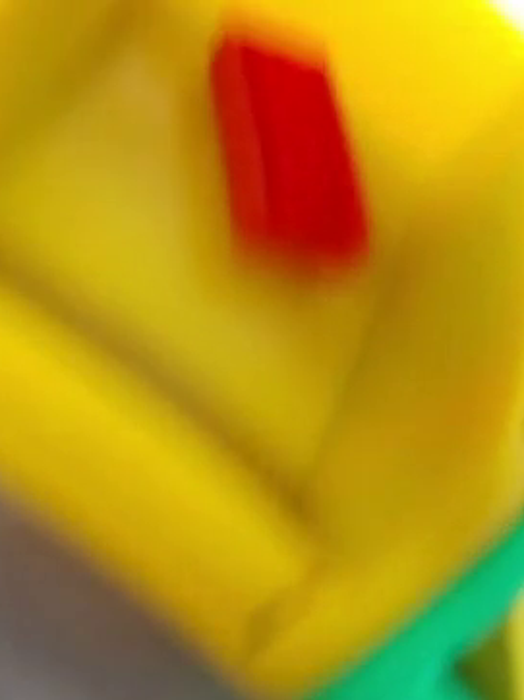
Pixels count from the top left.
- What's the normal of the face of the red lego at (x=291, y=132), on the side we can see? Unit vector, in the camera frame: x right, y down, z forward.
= x=0.40, y=-0.29, z=-0.87
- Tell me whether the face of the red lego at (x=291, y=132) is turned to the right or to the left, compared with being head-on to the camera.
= right
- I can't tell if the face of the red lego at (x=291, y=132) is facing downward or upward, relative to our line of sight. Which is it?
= up
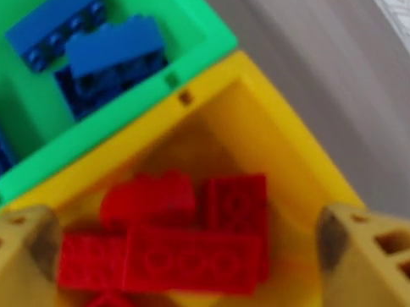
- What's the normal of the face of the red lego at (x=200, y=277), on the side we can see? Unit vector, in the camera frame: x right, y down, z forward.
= x=0.10, y=-0.12, z=-0.99
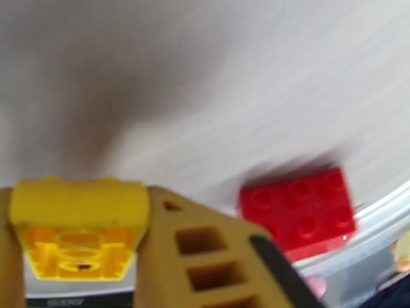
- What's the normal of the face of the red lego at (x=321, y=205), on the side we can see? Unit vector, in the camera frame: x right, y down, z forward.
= x=0.24, y=-0.52, z=-0.82
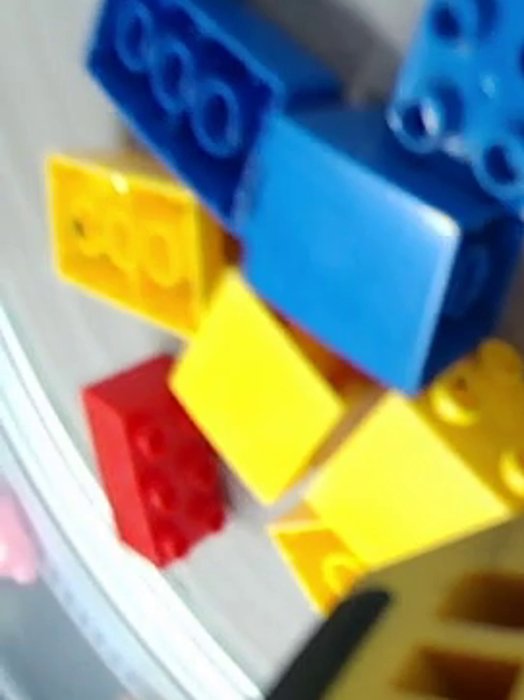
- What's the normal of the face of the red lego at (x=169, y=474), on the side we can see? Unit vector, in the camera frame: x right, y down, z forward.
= x=0.65, y=0.31, z=-0.70
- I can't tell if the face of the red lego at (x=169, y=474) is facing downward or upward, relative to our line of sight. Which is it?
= down
